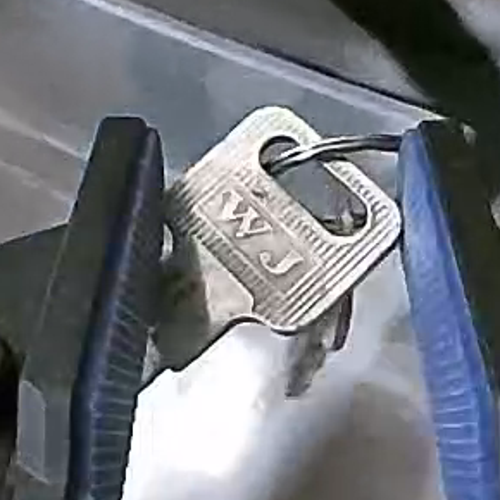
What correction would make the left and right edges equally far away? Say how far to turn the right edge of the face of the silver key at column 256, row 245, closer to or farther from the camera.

0°

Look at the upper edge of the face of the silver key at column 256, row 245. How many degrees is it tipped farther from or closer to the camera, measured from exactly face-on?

16° farther

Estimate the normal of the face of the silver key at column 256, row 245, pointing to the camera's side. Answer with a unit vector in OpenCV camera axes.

(0.00, -0.26, -0.96)

